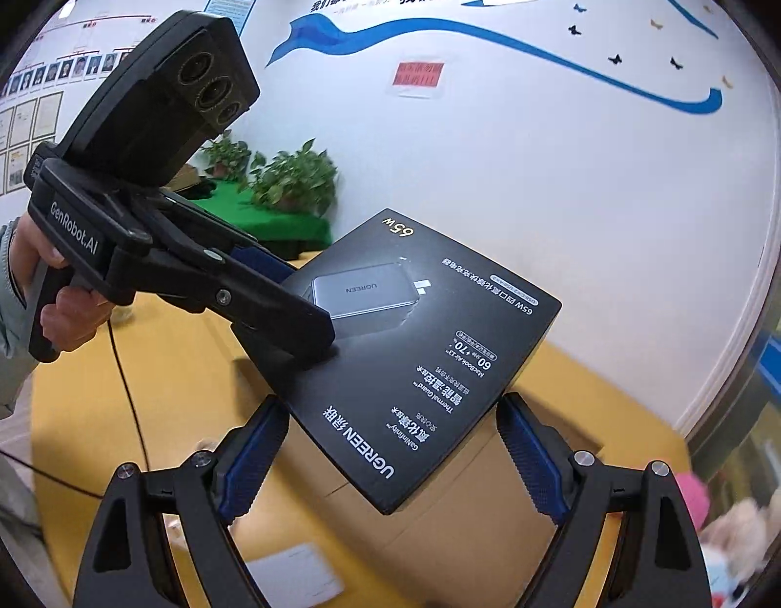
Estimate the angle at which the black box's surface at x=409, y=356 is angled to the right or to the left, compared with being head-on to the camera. 3 degrees to the left
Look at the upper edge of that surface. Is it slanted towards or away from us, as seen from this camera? away from us
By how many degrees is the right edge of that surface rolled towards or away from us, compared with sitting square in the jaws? 5 degrees towards us
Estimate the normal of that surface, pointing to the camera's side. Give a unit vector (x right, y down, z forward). (-0.10, -0.57, -0.81)
